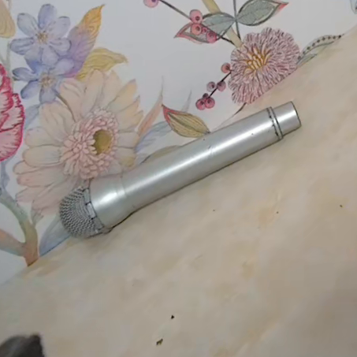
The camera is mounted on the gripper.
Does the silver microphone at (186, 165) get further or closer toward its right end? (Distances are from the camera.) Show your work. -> Ends: right (297, 113); left (61, 223)
Axis, left to right (right, down, forward): x=0.90, y=-0.39, z=-0.21
Result: Closer.
